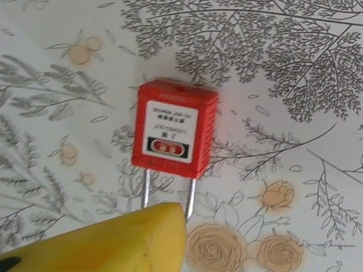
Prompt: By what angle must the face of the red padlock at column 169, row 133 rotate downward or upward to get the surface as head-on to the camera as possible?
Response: Turn it 19° up.

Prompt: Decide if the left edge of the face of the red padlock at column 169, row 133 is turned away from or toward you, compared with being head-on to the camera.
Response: Away.

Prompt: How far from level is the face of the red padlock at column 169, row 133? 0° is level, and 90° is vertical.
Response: 0°.

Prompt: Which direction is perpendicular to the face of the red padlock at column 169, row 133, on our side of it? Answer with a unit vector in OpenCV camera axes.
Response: [-0.34, 0.31, -0.89]

